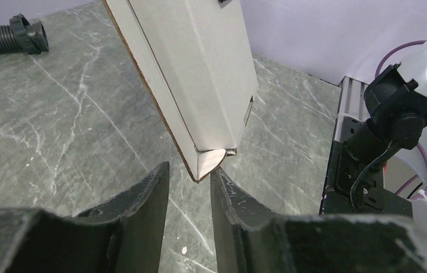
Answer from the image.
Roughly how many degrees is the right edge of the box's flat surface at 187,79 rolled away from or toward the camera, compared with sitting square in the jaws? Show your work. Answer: Normal (right, down, forward): [0.02, 0.58, -0.81]
Line between the fingertips: [1.00, 0.01, 0.05]
Result: toward by 1 degree
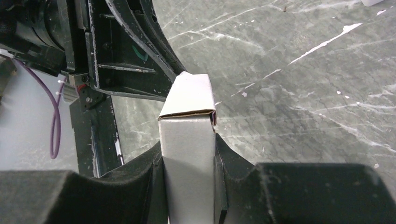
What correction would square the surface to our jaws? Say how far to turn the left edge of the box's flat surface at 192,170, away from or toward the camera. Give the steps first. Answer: Normal (right, down, forward): [-0.06, 0.30, -0.95]
Line between the fingertips: [1.00, 0.00, -0.02]
Result: turn it toward the camera by 2 degrees
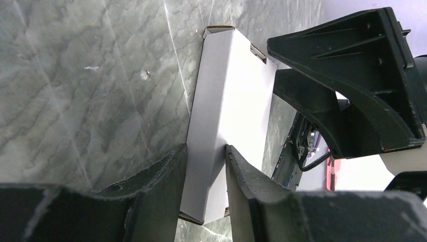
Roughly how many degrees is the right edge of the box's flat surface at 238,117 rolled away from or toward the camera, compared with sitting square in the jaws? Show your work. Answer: Normal (right, down, forward): [0.79, 0.10, -0.61]
Line between the fingertips: [1.00, 0.01, 0.00]
Result: away by 52 degrees
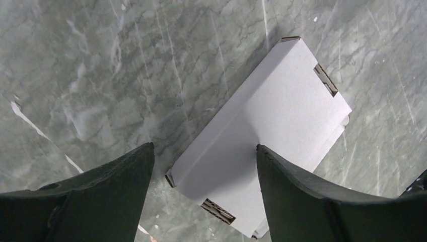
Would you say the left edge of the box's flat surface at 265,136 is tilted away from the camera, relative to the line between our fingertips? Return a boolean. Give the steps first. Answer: Normal (right, down, forward): [0.30, 0.20, -0.93]
Line between the fingertips: [1.00, 0.01, 0.00]
Result: false
